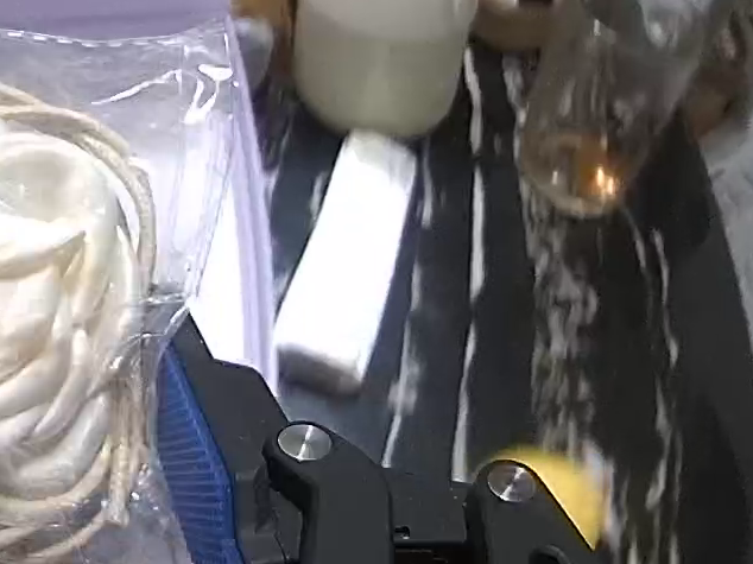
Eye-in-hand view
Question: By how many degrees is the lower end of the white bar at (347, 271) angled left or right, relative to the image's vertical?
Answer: left by 18 degrees

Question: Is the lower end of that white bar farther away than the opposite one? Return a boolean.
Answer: false

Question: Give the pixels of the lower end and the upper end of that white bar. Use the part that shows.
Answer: (299, 403) and (384, 137)

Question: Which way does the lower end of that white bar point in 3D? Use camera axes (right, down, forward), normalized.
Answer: [-0.22, 0.78, -0.59]

